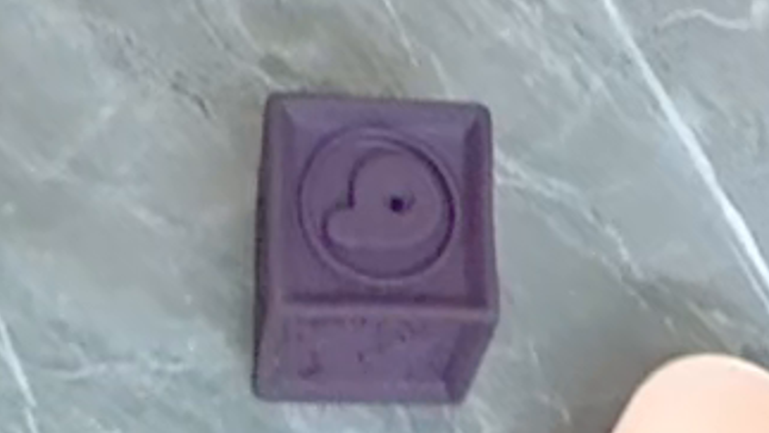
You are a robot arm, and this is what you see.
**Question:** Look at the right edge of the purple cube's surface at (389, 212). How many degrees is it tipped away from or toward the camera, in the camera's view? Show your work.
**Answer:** Normal (right, down, forward): x=0.12, y=-0.38, z=-0.92
Result: 8° away

